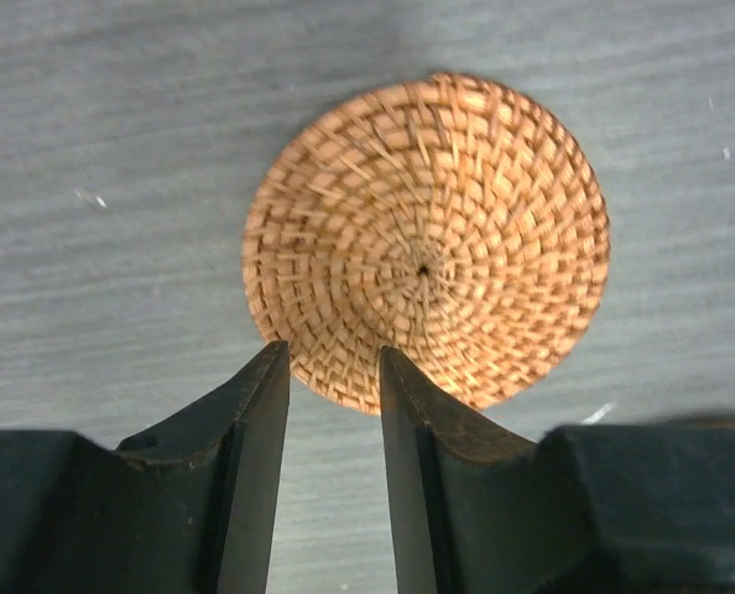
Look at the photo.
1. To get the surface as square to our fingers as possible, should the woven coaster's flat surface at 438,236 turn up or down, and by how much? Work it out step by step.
Normal (right, down, forward): (0.02, 0.42, -0.91)
Fingers: (-0.03, -0.77, 0.64)
Result: Turn it down by 26°.
